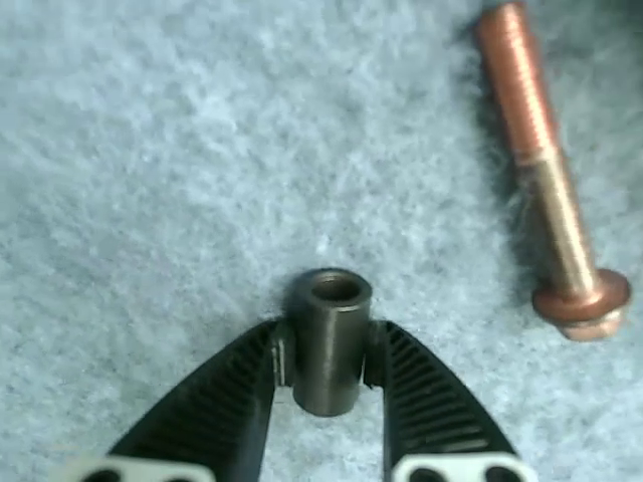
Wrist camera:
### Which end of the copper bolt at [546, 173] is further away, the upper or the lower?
lower

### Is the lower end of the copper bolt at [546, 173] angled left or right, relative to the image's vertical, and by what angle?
right by 17 degrees

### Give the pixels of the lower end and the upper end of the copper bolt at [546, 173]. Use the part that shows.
[596, 339] and [495, 7]

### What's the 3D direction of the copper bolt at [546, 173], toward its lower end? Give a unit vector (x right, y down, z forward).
[0.43, 0.84, 0.32]

